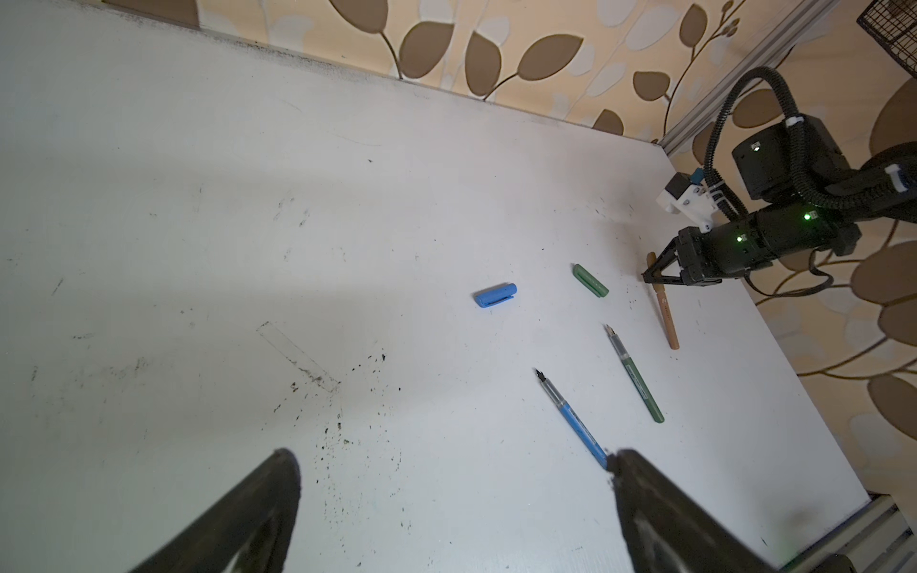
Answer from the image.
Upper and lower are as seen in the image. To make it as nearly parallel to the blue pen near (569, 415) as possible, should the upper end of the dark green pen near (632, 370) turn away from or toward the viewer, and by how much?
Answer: turn it toward the viewer by 13°
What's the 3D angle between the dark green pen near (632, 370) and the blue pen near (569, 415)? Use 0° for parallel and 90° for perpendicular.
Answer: 17°
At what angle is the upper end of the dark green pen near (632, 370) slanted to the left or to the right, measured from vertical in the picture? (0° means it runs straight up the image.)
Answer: left by 29°
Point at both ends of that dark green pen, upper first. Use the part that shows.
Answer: (606, 324) and (661, 422)
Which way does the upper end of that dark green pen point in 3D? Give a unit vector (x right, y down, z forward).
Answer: [-0.38, -0.86, 0.35]
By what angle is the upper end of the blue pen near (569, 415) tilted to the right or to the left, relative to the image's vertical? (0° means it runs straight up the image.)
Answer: left by 37°
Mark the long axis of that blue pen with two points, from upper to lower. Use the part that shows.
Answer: (535, 370) and (609, 467)
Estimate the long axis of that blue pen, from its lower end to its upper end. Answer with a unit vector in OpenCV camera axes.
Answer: [-0.61, -0.77, 0.19]
